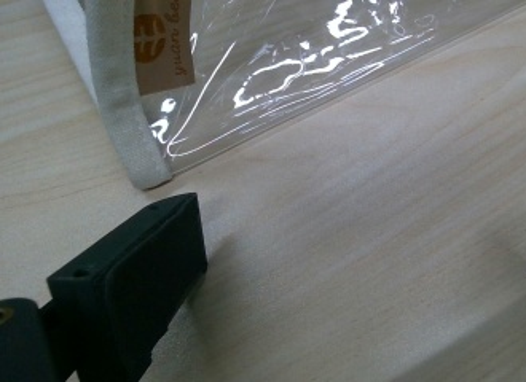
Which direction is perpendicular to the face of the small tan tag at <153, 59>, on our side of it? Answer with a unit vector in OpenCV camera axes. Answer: (0.66, 0.57, -0.50)
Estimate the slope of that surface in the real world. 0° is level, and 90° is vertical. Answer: 86°
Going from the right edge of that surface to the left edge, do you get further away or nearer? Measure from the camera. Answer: nearer
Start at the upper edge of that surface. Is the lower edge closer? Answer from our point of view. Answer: no
